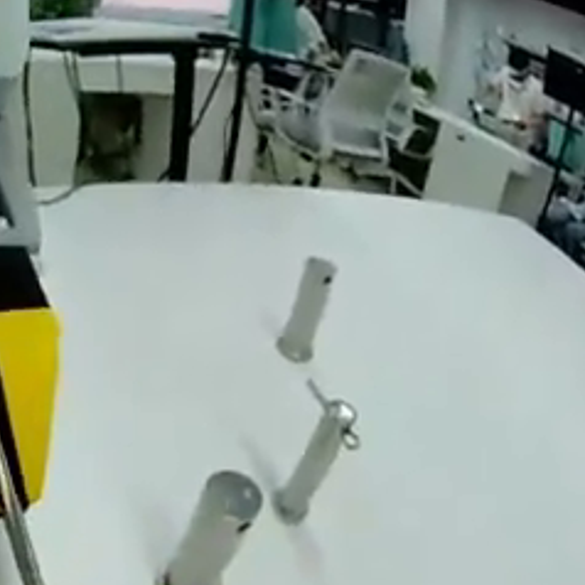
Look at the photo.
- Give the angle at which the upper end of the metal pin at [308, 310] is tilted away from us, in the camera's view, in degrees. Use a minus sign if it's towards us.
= -27
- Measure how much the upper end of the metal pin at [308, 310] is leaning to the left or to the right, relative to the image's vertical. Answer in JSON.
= {"direction": "right", "degrees": 18}
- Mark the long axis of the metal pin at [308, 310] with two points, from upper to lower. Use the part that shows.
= [323, 259] and [290, 360]
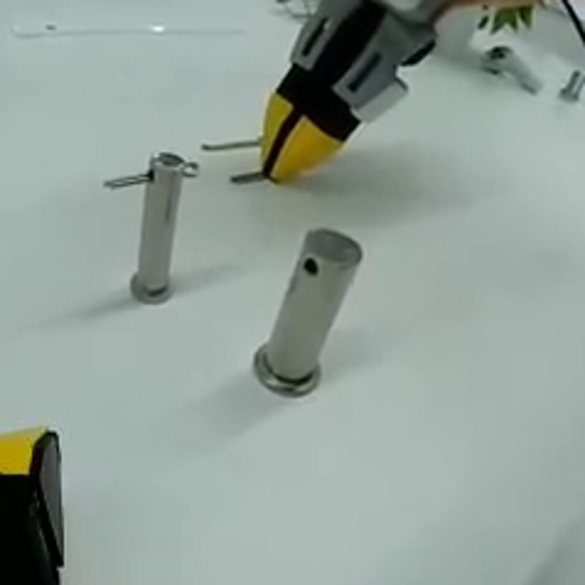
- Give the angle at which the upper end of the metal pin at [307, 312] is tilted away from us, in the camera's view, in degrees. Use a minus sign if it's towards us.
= -44
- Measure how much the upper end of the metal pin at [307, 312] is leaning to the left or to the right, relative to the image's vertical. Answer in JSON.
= {"direction": "right", "degrees": 20}
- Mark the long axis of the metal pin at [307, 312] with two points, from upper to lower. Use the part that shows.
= [337, 233] and [278, 392]
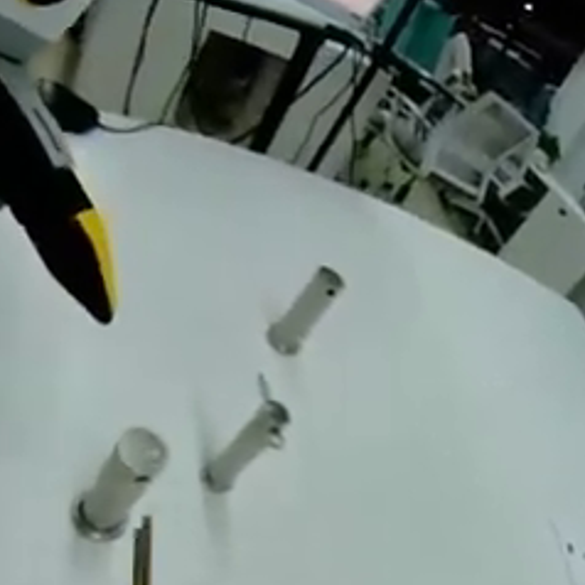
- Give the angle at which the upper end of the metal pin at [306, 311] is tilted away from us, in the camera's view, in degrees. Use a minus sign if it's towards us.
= -32
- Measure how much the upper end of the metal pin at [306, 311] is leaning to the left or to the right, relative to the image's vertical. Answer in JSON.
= {"direction": "right", "degrees": 38}
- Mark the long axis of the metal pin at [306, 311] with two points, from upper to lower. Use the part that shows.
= [335, 271] and [276, 349]
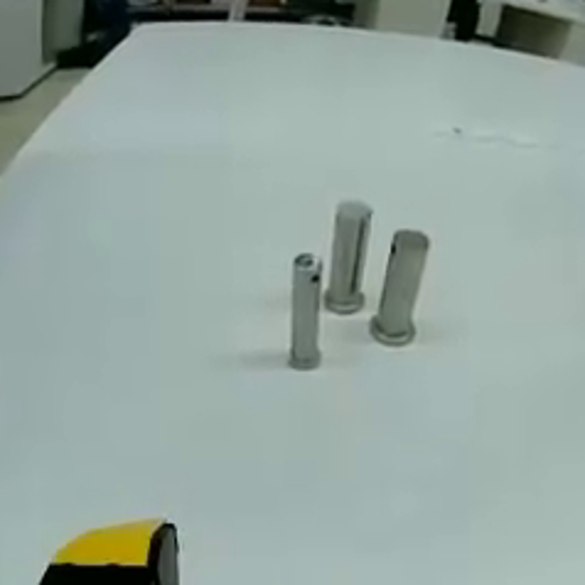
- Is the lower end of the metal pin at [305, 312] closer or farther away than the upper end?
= farther away
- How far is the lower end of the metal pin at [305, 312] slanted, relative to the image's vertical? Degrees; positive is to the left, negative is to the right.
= 2
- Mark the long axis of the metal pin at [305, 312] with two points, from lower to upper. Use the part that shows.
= [304, 369] and [308, 254]
